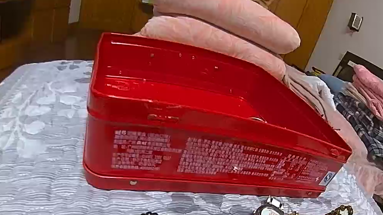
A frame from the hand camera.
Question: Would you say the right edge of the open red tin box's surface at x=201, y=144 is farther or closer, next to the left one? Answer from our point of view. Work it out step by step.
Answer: Normal (right, down, forward): (0.27, 0.45, -0.85)
Result: Farther.

